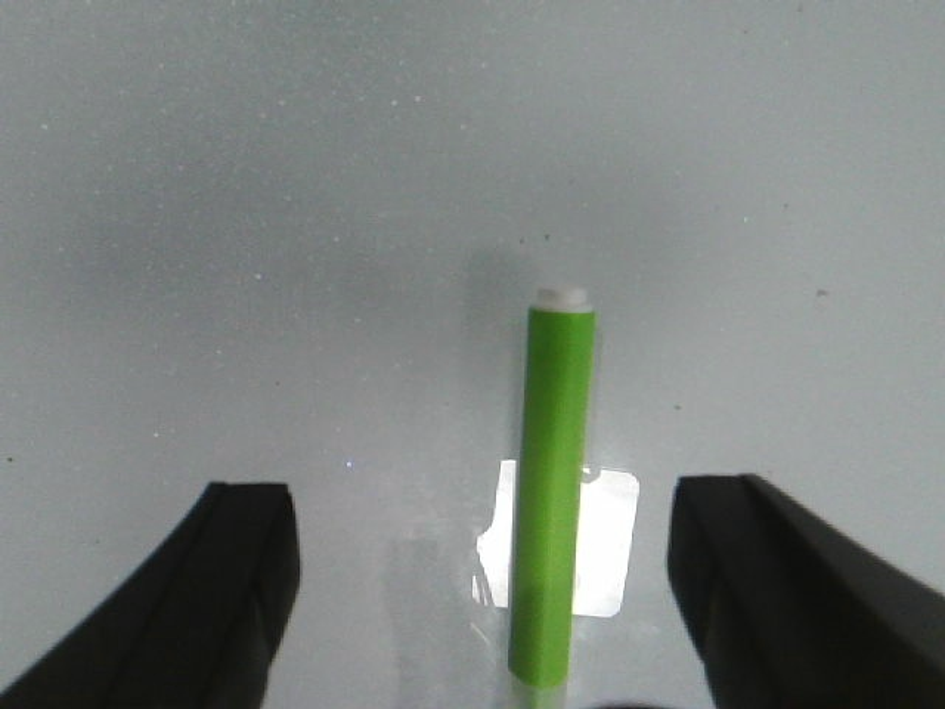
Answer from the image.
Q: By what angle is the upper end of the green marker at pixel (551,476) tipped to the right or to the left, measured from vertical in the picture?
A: To the right by 5°.
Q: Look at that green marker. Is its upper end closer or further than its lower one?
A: Closer.
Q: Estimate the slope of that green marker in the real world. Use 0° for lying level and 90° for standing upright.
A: 0°.
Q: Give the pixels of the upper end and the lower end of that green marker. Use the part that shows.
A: (567,288) and (534,686)
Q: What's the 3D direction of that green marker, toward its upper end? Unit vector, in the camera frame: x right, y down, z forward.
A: x=0.07, y=-0.99, z=-0.16
